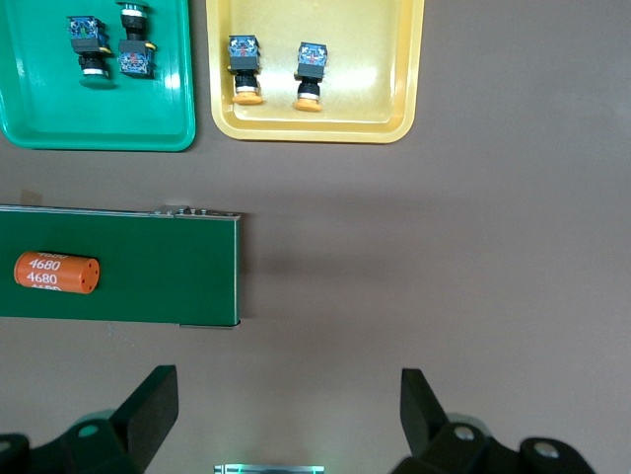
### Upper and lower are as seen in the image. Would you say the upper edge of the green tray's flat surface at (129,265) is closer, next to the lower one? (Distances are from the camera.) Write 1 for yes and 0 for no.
1

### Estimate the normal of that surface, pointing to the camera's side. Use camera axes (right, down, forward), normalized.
(0.03, 0.26, -0.96)

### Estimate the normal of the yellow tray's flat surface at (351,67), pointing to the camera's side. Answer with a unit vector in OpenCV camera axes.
(0.02, 0.26, -0.96)

